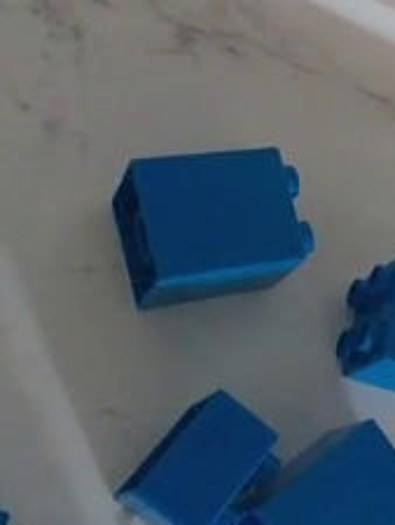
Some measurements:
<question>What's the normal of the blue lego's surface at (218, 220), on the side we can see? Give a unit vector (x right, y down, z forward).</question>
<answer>x=0.21, y=-0.26, z=-0.94</answer>
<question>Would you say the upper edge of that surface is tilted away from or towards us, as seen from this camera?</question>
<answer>away from us</answer>
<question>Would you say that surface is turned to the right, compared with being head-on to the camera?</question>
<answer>yep</answer>
